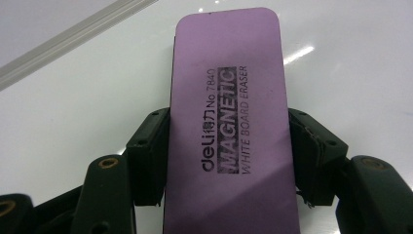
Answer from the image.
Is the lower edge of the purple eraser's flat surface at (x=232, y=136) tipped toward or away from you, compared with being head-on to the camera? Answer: toward me
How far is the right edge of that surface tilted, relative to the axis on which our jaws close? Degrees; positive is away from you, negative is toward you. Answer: -7
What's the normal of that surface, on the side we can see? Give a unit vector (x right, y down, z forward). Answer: (-0.12, -0.24, -0.96)
